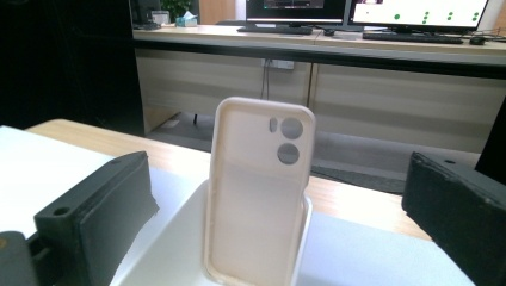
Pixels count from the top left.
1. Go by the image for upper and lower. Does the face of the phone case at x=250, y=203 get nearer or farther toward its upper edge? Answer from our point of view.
Nearer
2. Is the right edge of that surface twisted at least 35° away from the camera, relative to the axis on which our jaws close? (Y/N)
N
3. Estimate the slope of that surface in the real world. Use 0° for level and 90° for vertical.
68°
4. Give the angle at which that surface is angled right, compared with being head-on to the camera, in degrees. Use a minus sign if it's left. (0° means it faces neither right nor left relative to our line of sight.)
-19
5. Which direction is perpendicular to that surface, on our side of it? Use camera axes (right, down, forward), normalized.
[-0.29, 0.15, -0.95]
